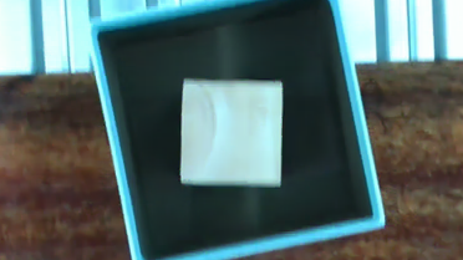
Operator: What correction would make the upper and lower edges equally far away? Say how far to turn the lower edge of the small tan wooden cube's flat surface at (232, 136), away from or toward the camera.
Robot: turn it away from the camera by 2°
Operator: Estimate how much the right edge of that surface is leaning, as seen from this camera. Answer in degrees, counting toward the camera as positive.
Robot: 1
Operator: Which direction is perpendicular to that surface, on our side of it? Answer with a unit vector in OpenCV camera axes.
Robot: [-0.01, -0.05, -1.00]
